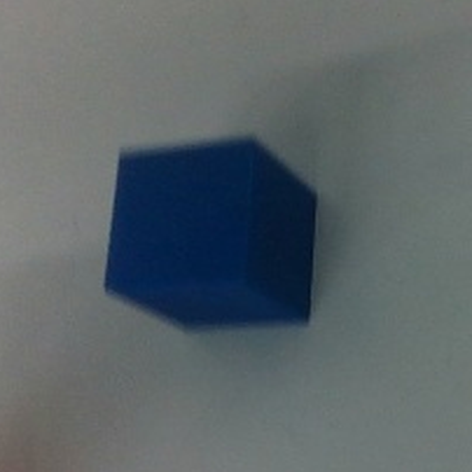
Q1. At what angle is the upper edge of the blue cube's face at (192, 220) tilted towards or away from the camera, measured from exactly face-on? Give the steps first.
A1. Normal (right, down, forward): [-0.45, -0.34, -0.82]
Result: Away by 24°

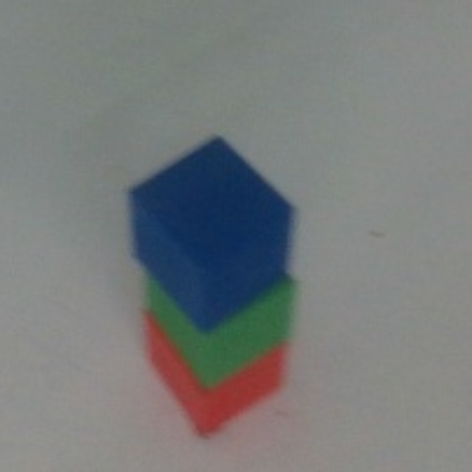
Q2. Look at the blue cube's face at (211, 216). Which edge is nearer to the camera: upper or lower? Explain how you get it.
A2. Normal (right, down, forward): [0.00, -0.46, -0.89]
Result: Lower

